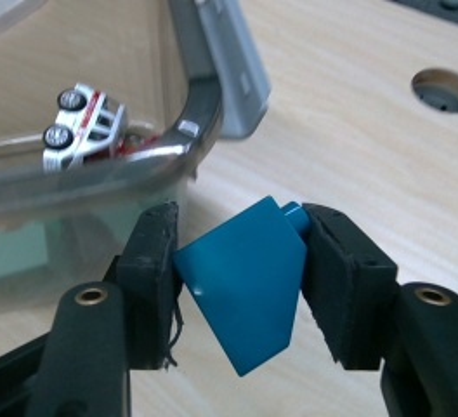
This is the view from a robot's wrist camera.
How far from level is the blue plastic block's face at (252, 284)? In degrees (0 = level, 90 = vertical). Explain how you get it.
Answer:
Normal (right, down, forward): [0.09, -0.12, -0.99]
Up: [0.02, -0.49, -0.87]
Result: 23°
